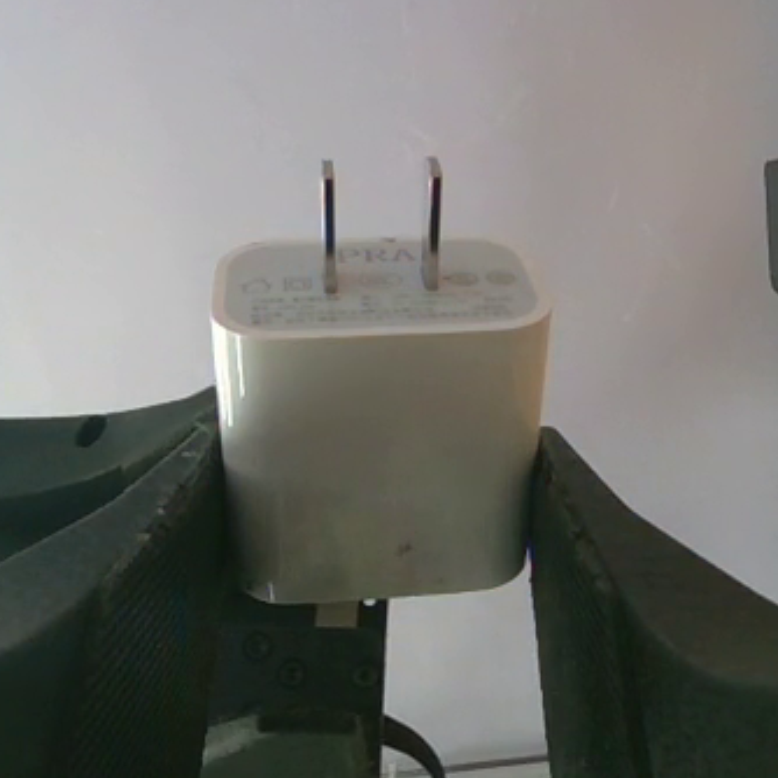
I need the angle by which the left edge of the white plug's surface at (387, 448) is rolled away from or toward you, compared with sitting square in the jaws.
toward me by 5°

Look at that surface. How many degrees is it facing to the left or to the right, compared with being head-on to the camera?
to the right by 4°

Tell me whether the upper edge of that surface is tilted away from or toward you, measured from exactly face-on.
toward me

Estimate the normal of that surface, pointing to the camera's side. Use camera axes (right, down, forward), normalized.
x=0.06, y=0.50, z=-0.87

